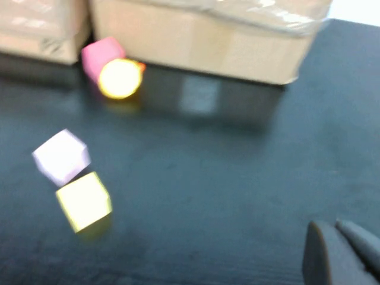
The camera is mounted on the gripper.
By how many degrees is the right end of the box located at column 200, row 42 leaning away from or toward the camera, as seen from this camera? Toward the camera by 2 degrees.
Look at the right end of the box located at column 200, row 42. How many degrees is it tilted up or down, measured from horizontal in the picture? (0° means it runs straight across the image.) Down by 11 degrees.
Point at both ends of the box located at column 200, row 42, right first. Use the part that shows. column 309, row 62 and column 88, row 20
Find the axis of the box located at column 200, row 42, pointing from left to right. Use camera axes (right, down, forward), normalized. x=0.98, y=0.19, z=-0.01
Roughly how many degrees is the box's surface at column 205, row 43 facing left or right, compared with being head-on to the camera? Left by 10 degrees.
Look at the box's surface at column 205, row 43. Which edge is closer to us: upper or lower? The upper edge.
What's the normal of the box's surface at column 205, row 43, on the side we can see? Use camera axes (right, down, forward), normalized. x=-0.16, y=0.82, z=-0.55
